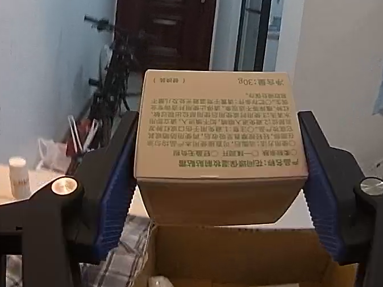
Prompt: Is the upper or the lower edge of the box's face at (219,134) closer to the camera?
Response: the lower edge

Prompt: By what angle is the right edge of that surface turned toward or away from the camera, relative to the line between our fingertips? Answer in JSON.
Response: {"direction": "away", "degrees": 2}

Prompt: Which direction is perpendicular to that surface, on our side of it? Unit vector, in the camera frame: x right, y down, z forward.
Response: (-0.01, -0.48, -0.88)

